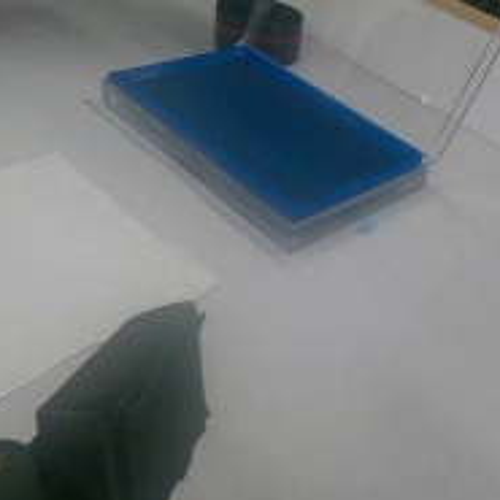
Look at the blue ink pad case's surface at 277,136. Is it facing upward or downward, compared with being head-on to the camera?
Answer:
up
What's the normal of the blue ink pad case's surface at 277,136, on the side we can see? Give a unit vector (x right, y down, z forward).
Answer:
(0.05, -0.76, -0.65)
